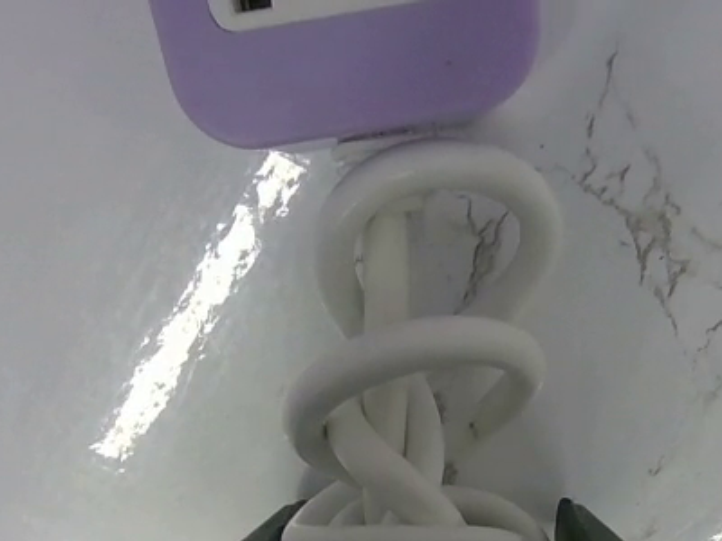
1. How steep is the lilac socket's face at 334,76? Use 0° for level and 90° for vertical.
5 degrees.
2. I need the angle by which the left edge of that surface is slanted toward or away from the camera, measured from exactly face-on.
5 degrees away from the camera.
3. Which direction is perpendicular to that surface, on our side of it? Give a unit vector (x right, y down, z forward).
x=-0.06, y=0.25, z=-0.97
